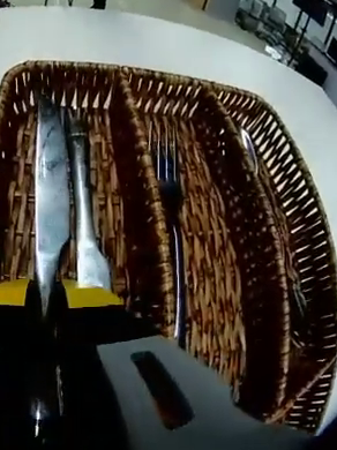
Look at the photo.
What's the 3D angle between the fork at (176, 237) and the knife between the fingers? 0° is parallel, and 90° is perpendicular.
7 degrees
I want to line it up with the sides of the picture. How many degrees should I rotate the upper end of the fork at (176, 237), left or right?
Turn it 5 degrees right
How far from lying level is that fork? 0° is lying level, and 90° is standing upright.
0 degrees
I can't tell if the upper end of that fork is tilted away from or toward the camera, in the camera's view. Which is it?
Away from the camera
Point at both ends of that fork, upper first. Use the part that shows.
(157, 127) and (177, 348)
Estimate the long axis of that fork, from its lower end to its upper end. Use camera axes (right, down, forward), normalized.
[-0.12, -0.92, 0.37]
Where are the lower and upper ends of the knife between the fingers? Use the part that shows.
(47, 316) and (52, 95)
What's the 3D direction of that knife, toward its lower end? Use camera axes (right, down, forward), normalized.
[0.16, 0.95, -0.27]
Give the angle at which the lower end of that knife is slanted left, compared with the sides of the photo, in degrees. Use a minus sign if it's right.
1
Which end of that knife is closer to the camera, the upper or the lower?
The lower end
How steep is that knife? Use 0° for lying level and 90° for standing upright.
5 degrees
